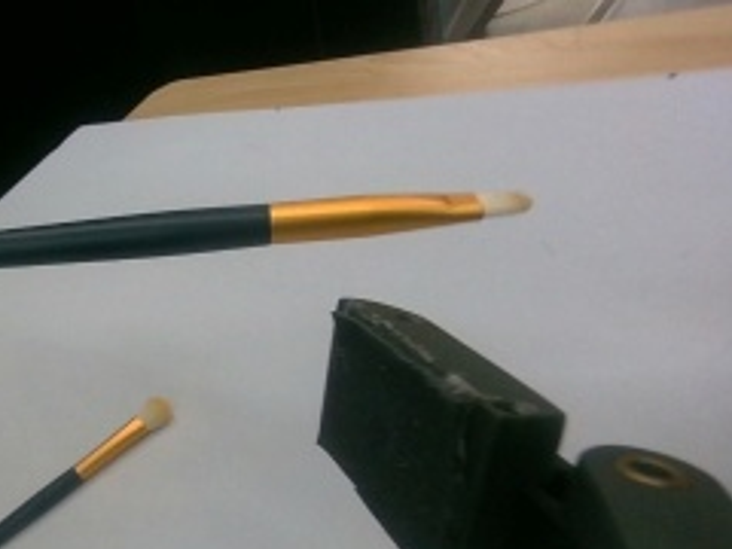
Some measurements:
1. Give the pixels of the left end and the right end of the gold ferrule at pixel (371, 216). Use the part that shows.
(270, 224) and (483, 207)
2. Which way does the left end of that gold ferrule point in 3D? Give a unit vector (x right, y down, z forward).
x=-0.94, y=0.05, z=-0.34
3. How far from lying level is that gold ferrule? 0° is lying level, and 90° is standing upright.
21 deg
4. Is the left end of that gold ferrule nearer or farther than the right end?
nearer
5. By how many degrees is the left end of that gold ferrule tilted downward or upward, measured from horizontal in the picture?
4 deg downward
